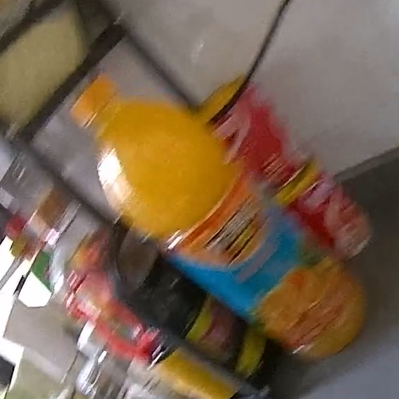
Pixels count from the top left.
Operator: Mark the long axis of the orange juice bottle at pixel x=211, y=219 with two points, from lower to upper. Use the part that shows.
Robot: x=345, y=348 and x=89, y=84
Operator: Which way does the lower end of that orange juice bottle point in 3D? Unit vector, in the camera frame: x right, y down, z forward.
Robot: x=0.69, y=0.69, z=0.22
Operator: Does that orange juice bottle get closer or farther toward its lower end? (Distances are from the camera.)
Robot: farther
